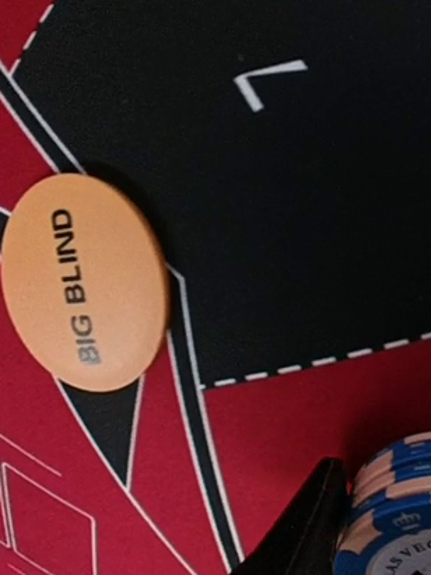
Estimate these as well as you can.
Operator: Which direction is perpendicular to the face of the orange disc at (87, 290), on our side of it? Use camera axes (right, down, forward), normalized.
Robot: x=-0.36, y=0.22, z=-0.91
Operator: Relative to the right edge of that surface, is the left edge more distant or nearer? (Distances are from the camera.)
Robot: More distant
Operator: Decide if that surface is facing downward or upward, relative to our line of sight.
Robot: Downward
